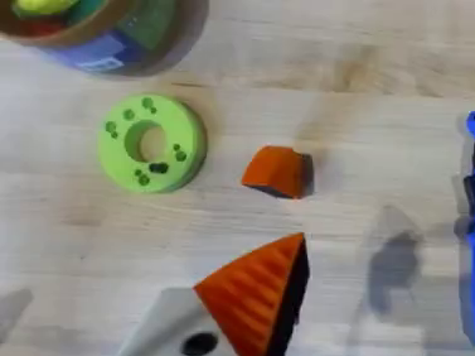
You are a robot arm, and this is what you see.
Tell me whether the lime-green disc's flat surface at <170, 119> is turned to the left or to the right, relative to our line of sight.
to the left
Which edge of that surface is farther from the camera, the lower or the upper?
the upper edge
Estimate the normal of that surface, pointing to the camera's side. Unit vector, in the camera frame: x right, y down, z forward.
(-0.36, -0.15, -0.92)
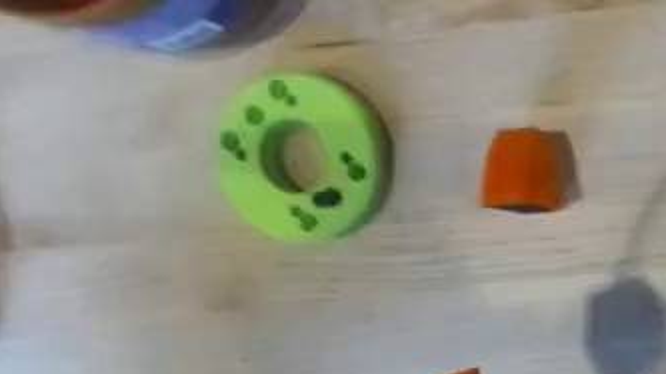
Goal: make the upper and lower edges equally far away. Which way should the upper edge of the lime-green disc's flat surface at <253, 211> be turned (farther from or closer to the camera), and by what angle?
turn it closer to the camera by 1 degree
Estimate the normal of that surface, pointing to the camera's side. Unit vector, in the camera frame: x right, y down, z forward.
(-0.43, -0.04, -0.90)
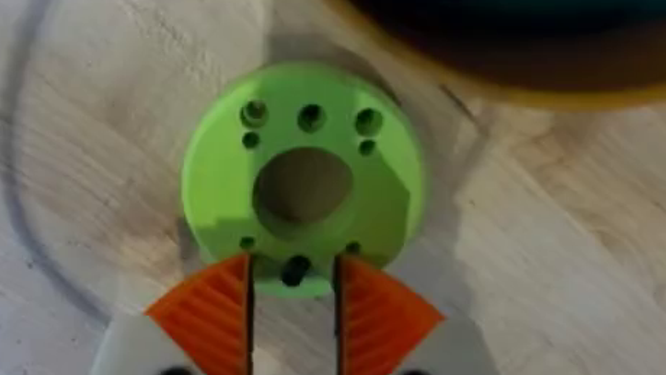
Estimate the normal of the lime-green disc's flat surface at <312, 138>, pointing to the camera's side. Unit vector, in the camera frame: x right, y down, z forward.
(0.11, 0.38, -0.92)
